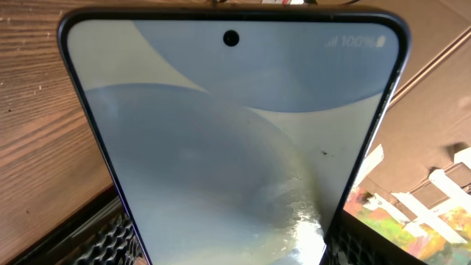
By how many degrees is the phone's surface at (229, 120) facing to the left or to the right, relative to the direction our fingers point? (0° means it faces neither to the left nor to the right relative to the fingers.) To the left by 1 degree
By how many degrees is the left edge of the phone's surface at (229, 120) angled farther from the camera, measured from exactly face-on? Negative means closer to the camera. 3
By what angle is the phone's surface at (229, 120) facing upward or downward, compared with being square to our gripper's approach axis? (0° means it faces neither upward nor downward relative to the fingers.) Downward by 7 degrees
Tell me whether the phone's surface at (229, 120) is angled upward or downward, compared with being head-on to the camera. Downward
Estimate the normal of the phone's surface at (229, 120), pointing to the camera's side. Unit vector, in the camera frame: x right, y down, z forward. [-0.02, 0.54, -0.84]
